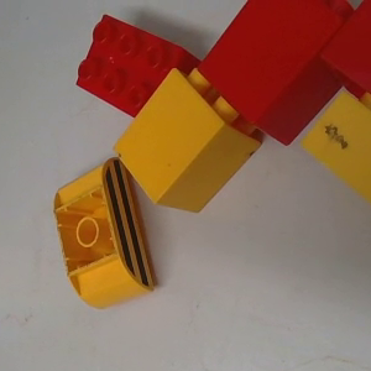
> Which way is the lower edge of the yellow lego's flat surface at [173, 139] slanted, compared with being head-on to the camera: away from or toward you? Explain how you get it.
Normal (right, down, forward): x=-0.53, y=-0.15, z=-0.83
Result: toward
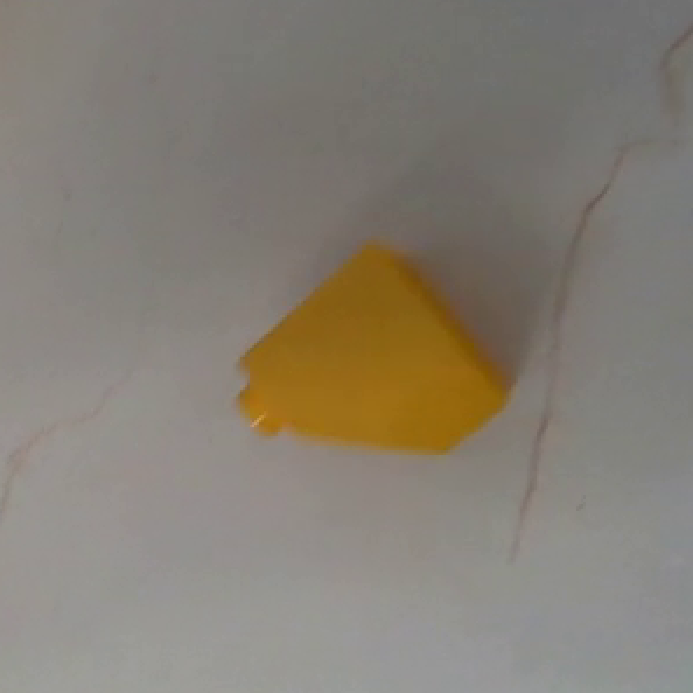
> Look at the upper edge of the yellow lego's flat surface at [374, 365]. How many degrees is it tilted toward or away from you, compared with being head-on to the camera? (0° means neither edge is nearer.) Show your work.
Normal (right, down, forward): x=-0.23, y=0.03, z=-0.97
Result: toward by 3 deg
